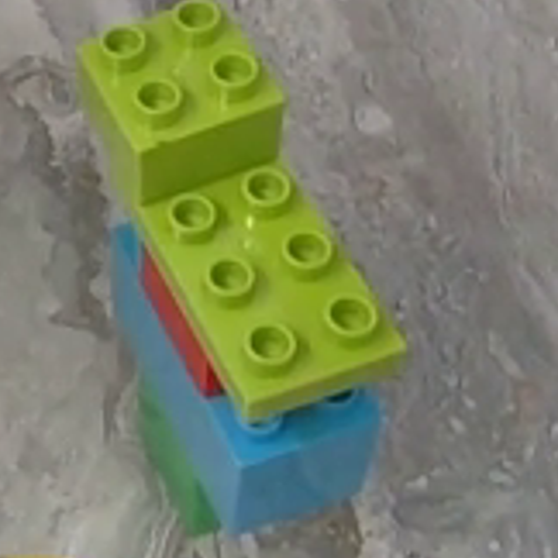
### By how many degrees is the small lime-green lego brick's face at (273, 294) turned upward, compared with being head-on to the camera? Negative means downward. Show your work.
Normal (right, down, forward): x=0.06, y=-0.50, z=-0.86
Result: 29

